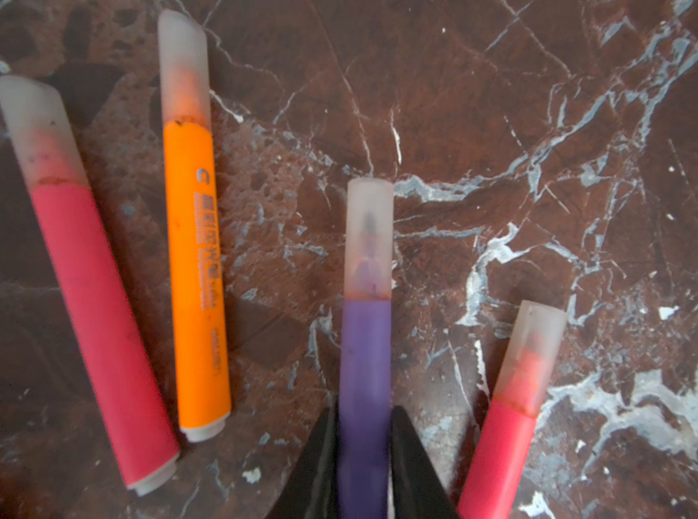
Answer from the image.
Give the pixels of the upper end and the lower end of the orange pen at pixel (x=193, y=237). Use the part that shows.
(x=179, y=13) and (x=206, y=439)

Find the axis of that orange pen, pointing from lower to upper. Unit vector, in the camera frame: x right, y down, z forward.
[-0.10, -0.99, 0.06]

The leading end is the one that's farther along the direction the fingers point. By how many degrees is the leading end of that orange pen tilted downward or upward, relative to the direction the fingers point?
Up by 60°.

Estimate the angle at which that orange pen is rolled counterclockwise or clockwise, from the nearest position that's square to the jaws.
CCW by 6°.

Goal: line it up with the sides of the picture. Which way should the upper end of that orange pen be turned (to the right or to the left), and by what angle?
Turn it right by 4°.

